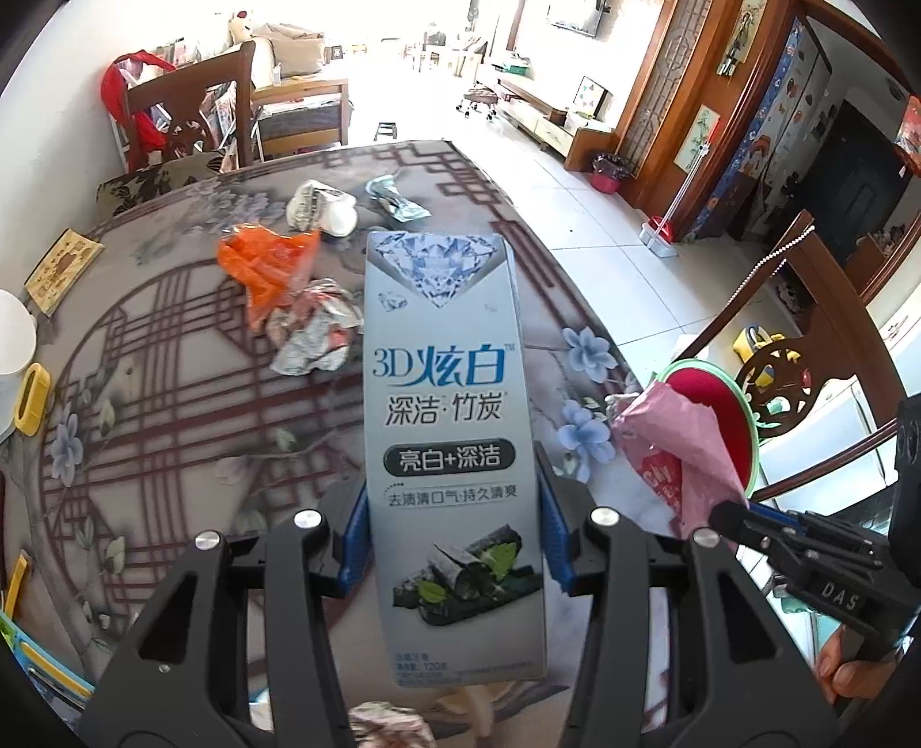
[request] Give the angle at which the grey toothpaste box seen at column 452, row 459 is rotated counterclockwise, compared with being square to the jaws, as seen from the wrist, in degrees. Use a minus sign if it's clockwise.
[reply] 2
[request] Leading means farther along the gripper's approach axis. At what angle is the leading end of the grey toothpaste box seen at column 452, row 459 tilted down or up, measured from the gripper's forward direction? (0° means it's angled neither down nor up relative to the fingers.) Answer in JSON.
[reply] {"direction": "up", "degrees": 57}
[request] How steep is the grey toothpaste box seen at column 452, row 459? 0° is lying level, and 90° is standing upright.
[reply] 15°.
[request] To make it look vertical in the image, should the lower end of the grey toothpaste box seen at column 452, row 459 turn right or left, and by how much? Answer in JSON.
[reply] {"turn": "left", "degrees": 2}
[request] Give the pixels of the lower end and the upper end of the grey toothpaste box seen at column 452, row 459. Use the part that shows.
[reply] column 459, row 686 and column 447, row 227
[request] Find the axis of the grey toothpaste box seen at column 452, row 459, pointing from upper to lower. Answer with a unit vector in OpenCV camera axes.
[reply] x=0.03, y=0.96, z=-0.27
